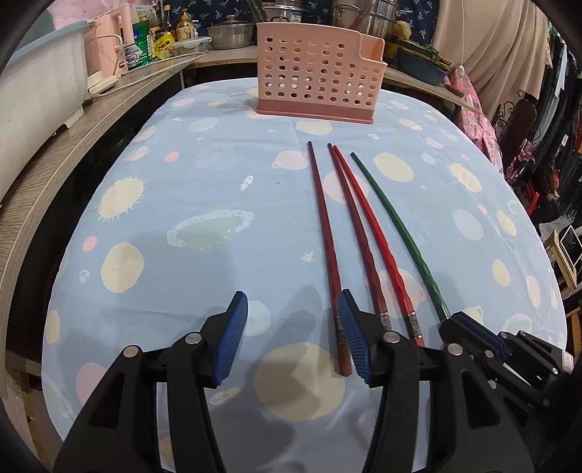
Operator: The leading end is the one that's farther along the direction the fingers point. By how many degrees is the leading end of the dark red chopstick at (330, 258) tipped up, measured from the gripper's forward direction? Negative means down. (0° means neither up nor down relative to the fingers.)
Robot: 40
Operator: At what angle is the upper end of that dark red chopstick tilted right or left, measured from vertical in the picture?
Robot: left by 8 deg
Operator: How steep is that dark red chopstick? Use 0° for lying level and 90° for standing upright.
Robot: 0 deg
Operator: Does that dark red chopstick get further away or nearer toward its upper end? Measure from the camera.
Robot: further away
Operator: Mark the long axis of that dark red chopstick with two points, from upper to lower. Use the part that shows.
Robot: (309, 141) and (343, 376)
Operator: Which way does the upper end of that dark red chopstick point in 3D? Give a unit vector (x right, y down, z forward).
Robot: [-0.04, -0.82, 0.57]
